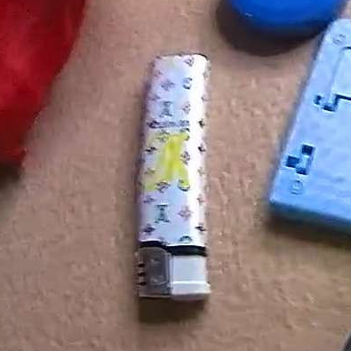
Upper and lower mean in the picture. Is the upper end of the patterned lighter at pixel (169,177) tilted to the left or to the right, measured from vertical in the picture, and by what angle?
1° right
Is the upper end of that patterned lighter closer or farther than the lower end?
farther
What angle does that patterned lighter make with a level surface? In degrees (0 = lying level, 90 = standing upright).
1°
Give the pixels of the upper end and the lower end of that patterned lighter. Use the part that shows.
(178,51) and (173,302)
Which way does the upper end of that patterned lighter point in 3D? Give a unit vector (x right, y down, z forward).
(0.03, -0.93, 0.37)
